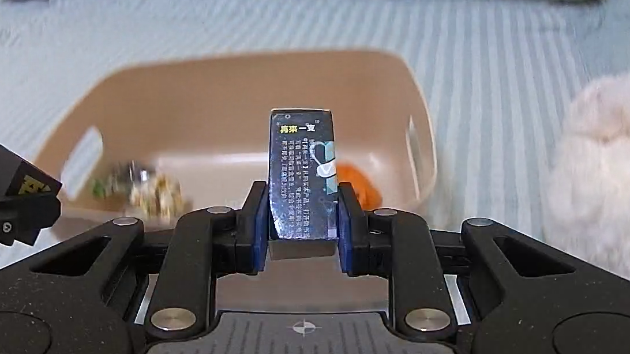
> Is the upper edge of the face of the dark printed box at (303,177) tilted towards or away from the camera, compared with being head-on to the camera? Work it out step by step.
Normal (right, down, forward): (-0.03, -0.44, -0.90)
Result: away from the camera
